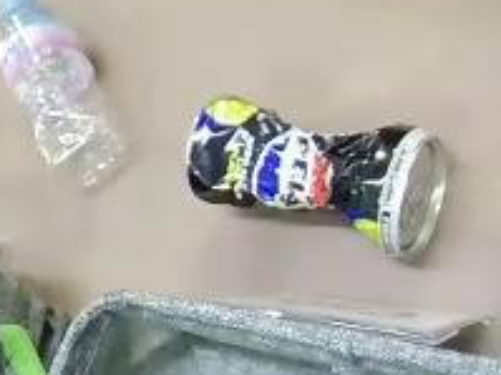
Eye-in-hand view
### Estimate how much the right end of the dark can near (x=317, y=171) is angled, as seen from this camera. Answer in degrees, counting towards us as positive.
32

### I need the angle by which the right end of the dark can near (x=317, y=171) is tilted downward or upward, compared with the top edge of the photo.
12 degrees down

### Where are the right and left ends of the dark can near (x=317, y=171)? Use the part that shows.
(x=443, y=200) and (x=189, y=144)

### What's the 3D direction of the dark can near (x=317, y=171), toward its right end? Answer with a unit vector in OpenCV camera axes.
x=0.80, y=0.18, z=-0.58

